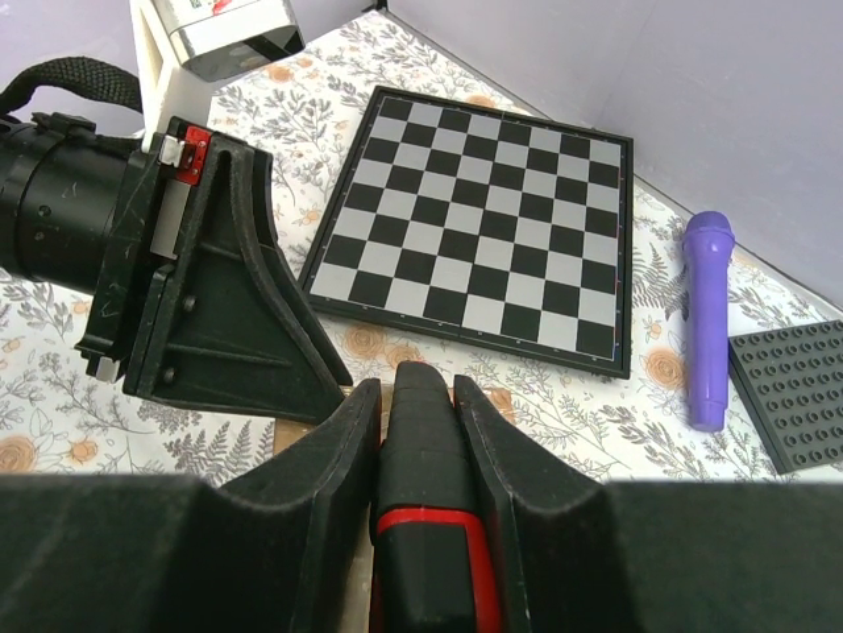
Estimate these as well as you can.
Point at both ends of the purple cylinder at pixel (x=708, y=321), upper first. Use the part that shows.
(x=710, y=211) and (x=707, y=431)
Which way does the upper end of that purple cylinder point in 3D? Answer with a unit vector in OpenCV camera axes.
(0.25, -0.87, 0.43)
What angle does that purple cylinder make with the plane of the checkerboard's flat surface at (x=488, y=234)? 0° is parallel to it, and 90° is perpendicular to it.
4 degrees.
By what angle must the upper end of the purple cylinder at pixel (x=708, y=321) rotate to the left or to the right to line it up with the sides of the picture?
Turn it to the left by 1 degree.
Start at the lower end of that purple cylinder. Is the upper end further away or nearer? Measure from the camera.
Further away.
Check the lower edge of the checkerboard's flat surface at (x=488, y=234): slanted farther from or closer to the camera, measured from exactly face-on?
Closer to the camera.
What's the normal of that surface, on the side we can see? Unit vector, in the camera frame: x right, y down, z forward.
(0.07, -0.48, -0.87)
